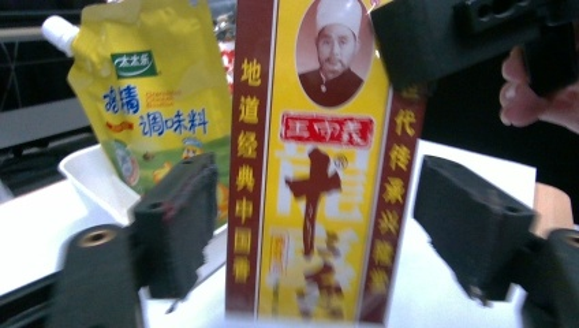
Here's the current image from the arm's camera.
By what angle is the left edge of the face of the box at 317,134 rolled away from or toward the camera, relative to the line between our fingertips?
4 deg away.
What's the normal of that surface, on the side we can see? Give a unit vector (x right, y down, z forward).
(-0.08, 0.11, -0.99)
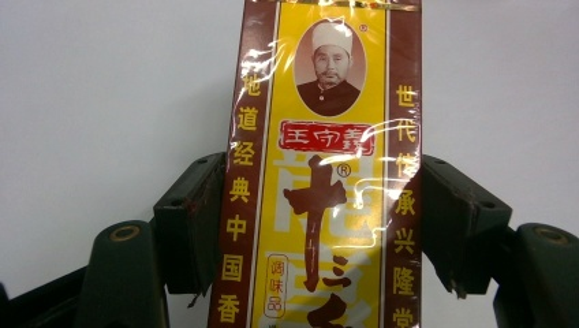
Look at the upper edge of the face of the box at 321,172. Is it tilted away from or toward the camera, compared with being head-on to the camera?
Away.
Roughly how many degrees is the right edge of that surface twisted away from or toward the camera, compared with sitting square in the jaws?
2 deg away.
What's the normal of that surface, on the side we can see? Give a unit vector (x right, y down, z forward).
(0.03, -0.18, -0.98)
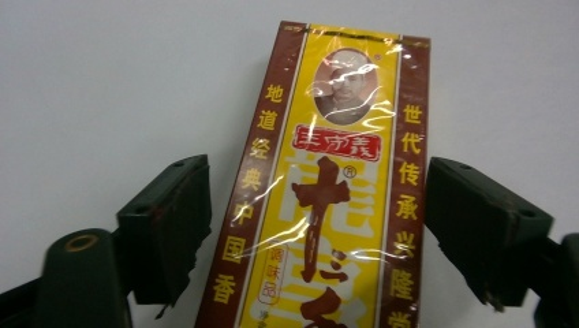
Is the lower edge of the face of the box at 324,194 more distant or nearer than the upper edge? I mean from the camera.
Nearer.
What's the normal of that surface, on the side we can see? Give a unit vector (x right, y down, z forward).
(-0.03, -0.37, -0.93)
